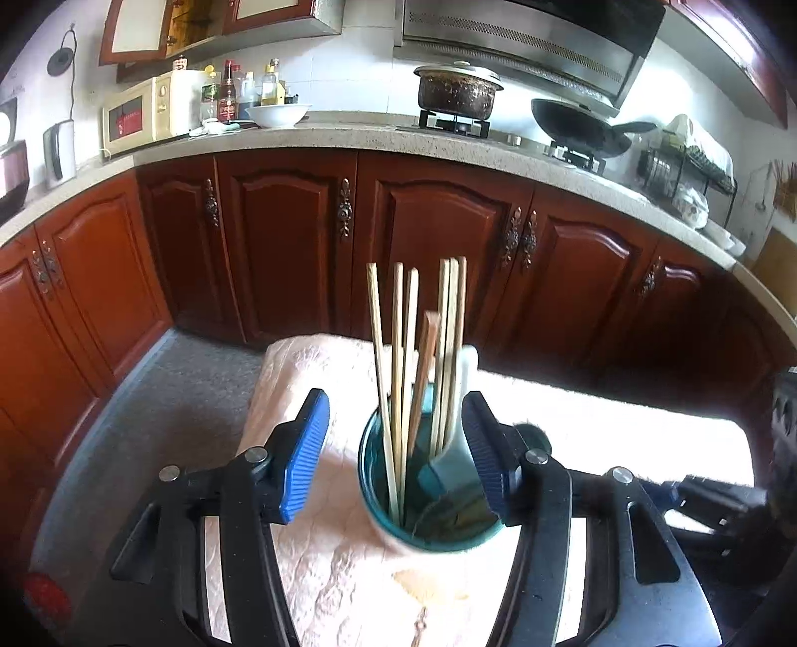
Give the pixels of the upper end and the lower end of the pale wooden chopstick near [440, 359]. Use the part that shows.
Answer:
[444, 259] and [433, 459]
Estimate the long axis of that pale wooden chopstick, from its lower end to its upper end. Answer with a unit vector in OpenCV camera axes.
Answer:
(0.01, -0.97, -0.26)
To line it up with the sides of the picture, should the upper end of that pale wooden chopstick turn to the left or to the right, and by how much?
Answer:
Turn it 3 deg left
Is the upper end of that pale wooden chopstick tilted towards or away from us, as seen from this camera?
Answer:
Towards
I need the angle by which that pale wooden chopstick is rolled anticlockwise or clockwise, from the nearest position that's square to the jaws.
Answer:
0 deg
